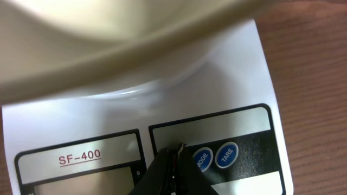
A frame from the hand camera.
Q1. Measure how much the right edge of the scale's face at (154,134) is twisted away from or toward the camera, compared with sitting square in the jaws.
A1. 1° away from the camera.

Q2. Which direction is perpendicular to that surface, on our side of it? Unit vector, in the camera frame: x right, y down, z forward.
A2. (0.01, -0.04, -1.00)

